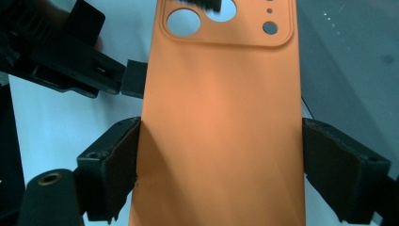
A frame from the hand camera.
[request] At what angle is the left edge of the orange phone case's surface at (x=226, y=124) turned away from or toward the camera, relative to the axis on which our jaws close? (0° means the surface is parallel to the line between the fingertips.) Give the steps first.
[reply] Normal (right, down, forward): [-0.02, -0.17, -0.99]
Line between the fingertips: [1.00, 0.01, 0.01]
Result: away from the camera by 2 degrees
